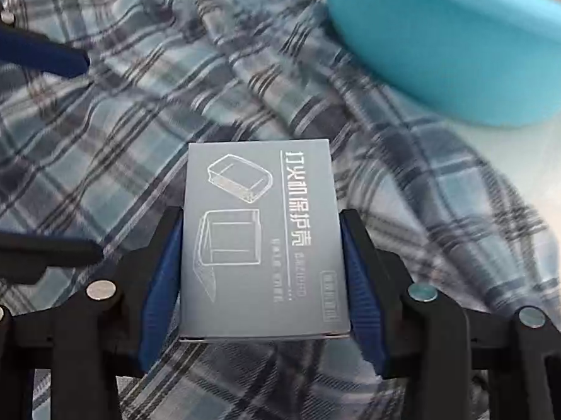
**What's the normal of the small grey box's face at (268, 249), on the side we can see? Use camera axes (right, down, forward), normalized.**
x=0.00, y=-0.39, z=-0.92

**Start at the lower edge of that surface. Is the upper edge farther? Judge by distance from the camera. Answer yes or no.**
yes

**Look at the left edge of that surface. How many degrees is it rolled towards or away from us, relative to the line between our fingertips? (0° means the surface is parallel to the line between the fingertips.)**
3 degrees away from us

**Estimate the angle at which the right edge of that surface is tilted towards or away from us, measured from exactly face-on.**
1 degree towards us

